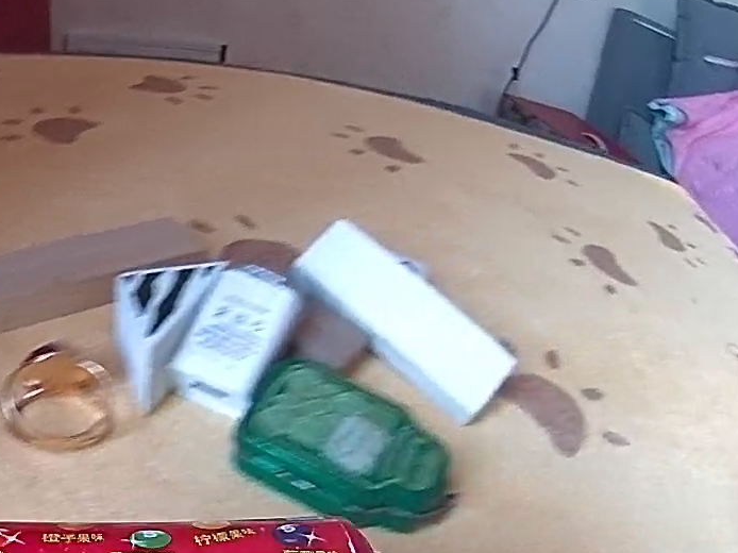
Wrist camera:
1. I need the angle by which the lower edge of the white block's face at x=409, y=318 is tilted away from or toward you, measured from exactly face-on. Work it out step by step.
Normal (right, down, forward): (0.14, -0.46, -0.88)
Result: toward by 24°
